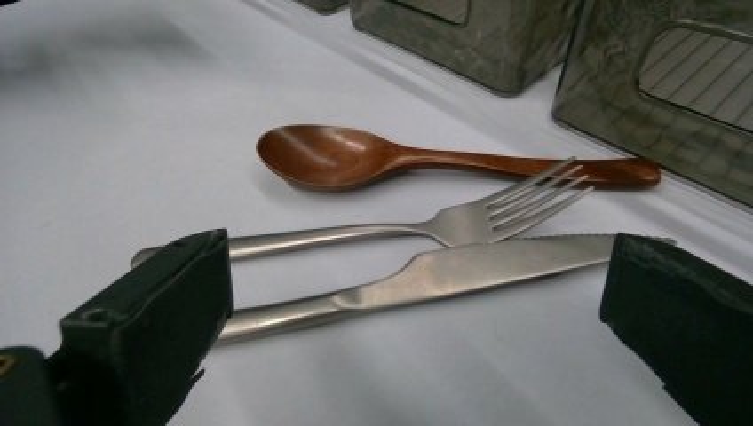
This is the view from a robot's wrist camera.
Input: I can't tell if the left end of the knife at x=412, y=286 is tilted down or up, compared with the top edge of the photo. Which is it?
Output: Down
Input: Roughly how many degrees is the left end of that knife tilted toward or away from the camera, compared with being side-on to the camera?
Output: Toward the camera by 6°
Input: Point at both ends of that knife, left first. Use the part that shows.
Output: x=218, y=334 and x=615, y=235
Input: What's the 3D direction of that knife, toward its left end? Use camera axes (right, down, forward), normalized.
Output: x=-0.97, y=0.23, z=-0.04
